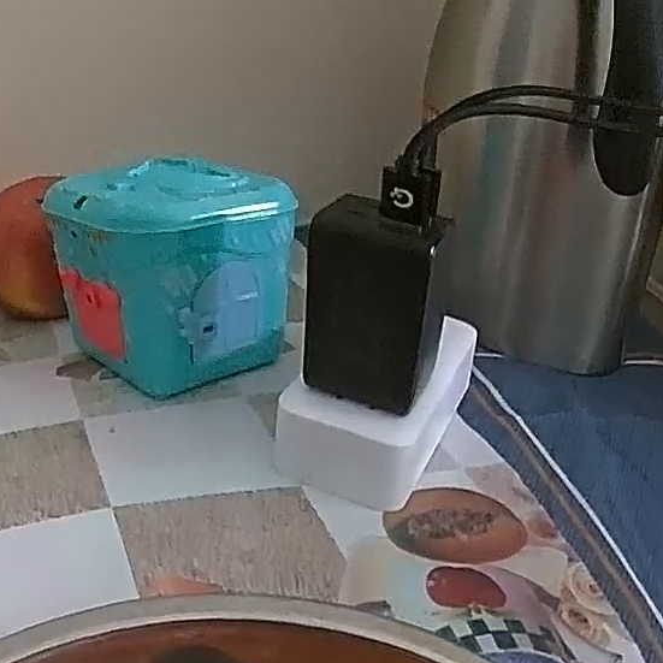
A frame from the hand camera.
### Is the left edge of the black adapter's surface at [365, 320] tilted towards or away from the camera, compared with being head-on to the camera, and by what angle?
Away by 17 deg.

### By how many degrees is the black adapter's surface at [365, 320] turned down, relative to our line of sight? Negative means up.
25

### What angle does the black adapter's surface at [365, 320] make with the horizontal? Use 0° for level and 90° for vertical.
89 deg.

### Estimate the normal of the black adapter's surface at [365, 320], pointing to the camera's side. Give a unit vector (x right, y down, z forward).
(-0.30, 0.42, -0.85)

